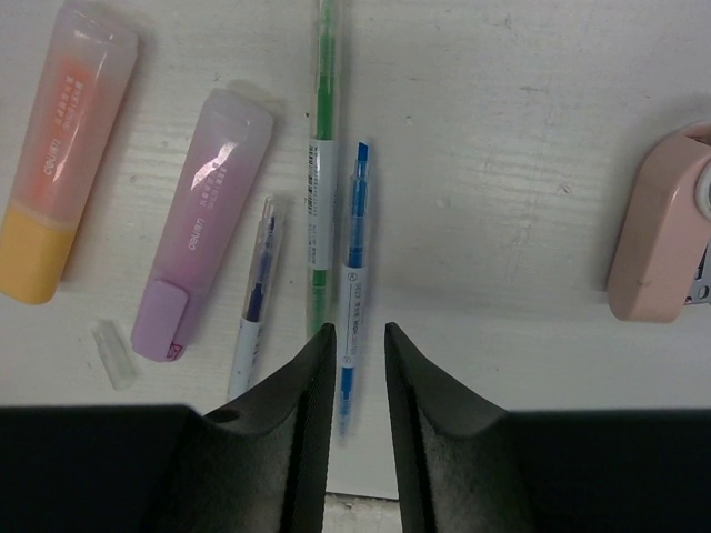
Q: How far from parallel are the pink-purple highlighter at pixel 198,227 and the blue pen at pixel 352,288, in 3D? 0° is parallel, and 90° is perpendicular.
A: 21 degrees
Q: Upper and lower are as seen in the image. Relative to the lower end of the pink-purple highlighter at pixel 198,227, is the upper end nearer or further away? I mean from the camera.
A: nearer
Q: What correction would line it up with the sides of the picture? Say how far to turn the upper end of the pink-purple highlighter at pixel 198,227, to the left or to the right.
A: turn it 17 degrees left
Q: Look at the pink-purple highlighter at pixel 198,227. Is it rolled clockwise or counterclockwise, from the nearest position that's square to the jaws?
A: CW
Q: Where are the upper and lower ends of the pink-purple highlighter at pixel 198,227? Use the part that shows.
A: 240,96 and 157,360
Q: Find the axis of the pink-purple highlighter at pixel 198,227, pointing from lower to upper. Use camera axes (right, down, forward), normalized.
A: (0.41, -0.82, -0.39)
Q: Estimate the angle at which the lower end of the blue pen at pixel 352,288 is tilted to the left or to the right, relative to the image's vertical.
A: 3 degrees left
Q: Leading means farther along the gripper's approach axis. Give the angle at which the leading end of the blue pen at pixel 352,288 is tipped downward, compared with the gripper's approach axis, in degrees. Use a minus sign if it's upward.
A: -68
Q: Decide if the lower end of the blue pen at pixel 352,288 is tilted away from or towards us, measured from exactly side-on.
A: away
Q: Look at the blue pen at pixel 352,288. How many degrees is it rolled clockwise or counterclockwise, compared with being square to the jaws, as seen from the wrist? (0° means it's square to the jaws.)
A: 4 degrees CW
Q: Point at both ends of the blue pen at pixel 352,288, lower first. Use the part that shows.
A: 344,435 and 360,143
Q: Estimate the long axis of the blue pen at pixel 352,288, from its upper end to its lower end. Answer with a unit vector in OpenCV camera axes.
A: (-0.05, 0.89, 0.46)
